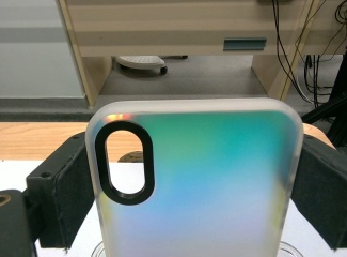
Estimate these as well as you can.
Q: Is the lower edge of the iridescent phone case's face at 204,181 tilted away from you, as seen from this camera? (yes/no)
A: yes
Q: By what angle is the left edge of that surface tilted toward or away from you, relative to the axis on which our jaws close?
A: 0°
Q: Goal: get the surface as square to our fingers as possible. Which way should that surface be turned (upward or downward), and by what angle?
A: turn it 4° upward
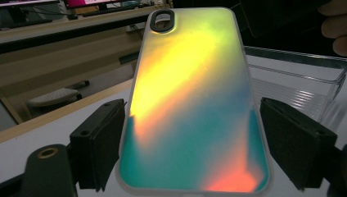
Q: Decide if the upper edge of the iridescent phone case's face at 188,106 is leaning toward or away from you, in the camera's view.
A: away from me
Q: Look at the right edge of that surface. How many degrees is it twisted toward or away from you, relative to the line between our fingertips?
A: 3° toward me
